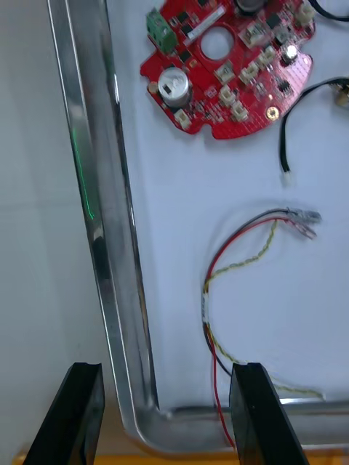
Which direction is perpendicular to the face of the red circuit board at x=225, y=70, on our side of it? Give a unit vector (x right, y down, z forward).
x=-0.15, y=0.11, z=-0.98

